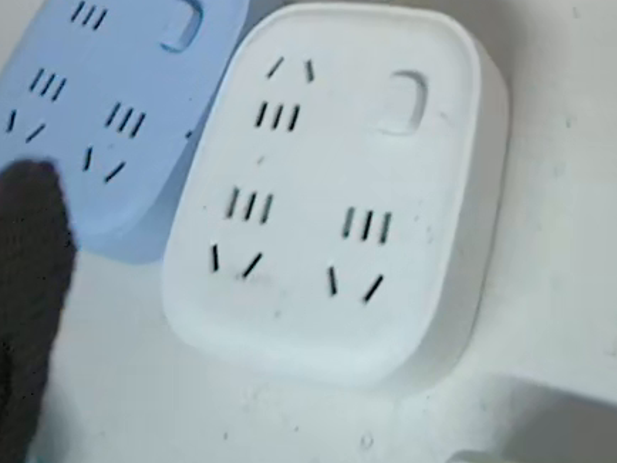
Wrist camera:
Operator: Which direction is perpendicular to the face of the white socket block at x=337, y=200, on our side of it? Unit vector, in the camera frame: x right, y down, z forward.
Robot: (-0.49, -0.24, -0.84)
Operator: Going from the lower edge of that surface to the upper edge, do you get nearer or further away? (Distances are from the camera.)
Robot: Further away.
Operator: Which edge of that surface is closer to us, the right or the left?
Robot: Right.
